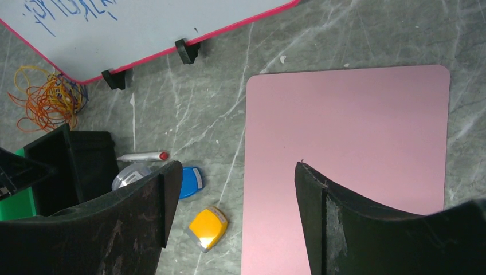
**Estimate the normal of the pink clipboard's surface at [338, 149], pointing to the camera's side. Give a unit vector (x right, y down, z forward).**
[-0.42, 0.01, -0.91]

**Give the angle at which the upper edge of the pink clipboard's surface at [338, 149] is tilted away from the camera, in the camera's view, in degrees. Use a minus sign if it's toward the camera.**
-3

